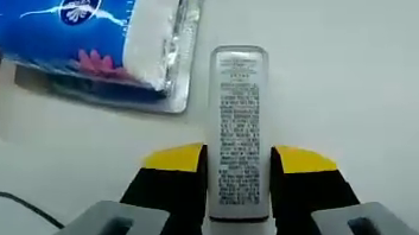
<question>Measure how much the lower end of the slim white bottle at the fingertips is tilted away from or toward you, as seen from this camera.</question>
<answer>toward by 3 deg</answer>
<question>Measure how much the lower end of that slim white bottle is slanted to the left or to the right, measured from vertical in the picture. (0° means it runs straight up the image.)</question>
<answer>left by 1 deg</answer>
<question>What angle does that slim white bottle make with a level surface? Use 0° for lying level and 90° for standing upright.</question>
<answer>0 deg</answer>
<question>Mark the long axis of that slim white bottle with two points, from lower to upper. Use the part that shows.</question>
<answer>column 236, row 221 and column 239, row 45</answer>
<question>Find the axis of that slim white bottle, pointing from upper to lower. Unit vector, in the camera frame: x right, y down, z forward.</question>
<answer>x=-0.05, y=0.99, z=-0.10</answer>
